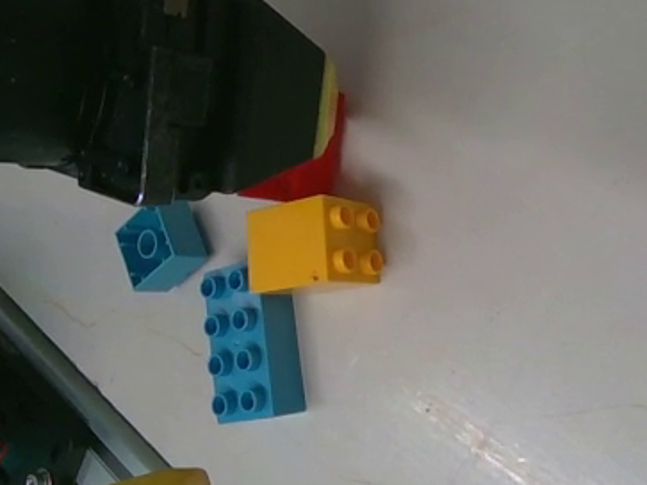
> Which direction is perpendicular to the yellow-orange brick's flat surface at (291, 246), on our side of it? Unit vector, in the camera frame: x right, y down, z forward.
[-0.64, -0.07, -0.77]
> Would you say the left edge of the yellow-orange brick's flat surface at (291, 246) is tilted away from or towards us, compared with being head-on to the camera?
away
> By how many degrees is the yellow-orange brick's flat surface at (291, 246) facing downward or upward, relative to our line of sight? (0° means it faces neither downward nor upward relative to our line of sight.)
5 degrees up
